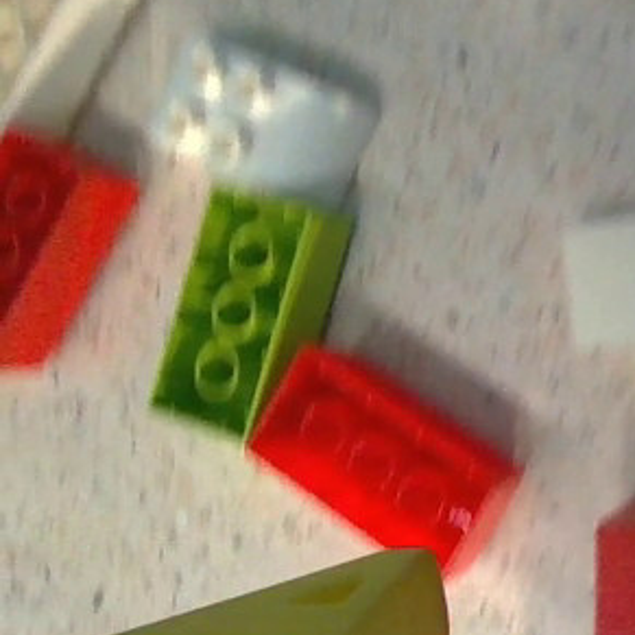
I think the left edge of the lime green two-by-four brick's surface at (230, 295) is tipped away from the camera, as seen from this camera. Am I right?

yes

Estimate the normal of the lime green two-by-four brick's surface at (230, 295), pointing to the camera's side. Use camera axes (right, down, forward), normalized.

x=-0.53, y=-0.03, z=-0.85

